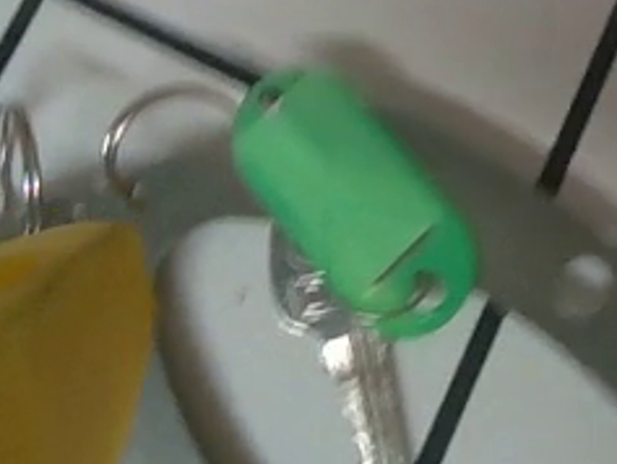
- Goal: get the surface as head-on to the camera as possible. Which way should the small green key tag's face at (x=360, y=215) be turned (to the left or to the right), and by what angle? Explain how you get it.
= Normal (right, down, forward): [-0.15, 0.08, -0.98]
Result: turn it 6° right
